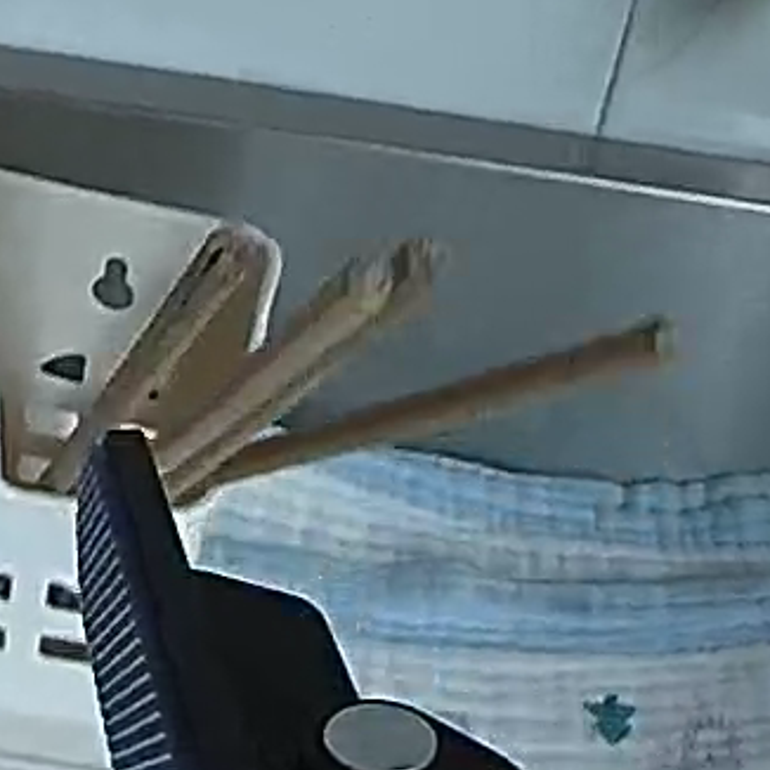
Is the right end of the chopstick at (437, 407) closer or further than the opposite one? closer
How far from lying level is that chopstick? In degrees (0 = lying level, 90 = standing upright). 49 deg
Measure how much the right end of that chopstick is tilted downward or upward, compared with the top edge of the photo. up by 17 deg
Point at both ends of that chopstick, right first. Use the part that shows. (672, 332) and (198, 474)
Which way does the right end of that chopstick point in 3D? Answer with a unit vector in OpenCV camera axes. x=0.69, y=-0.21, z=-0.70
